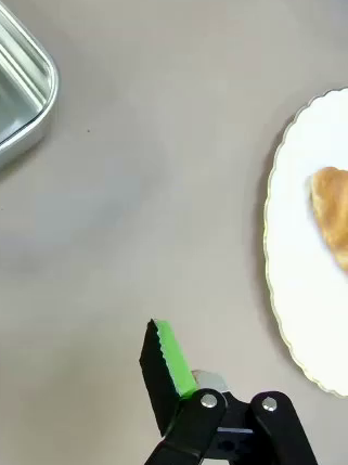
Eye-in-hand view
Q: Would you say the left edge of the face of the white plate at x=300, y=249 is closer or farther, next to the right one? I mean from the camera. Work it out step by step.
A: Normal (right, down, forward): (0.30, -0.07, -0.95)
Result: closer
